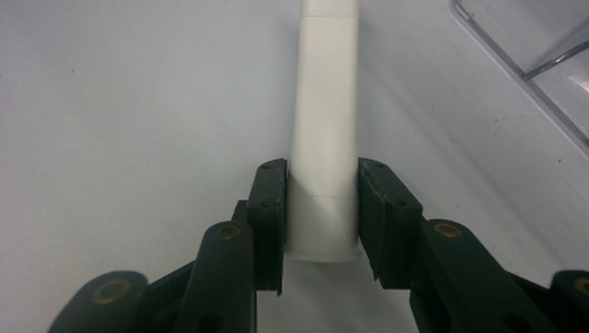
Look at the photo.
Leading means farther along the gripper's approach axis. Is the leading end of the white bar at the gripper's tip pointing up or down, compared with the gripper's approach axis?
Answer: Up
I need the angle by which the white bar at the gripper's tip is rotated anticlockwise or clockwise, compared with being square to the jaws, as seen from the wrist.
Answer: Clockwise by 1°
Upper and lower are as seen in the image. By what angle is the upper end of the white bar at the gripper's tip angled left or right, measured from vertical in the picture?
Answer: Right by 1°
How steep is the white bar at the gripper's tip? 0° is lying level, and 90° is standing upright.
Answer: 2°
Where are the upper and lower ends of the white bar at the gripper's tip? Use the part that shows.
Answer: column 325, row 0 and column 321, row 261
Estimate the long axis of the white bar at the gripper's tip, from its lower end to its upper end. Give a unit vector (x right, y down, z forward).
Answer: (0.02, -1.00, 0.04)
